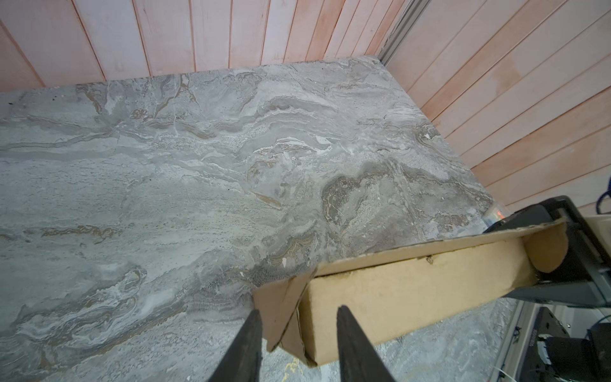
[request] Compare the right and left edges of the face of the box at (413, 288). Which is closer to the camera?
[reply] The left edge
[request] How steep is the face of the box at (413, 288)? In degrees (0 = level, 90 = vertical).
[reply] 10 deg
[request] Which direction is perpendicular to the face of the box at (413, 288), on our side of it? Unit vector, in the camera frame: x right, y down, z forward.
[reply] [0.38, -0.30, -0.88]
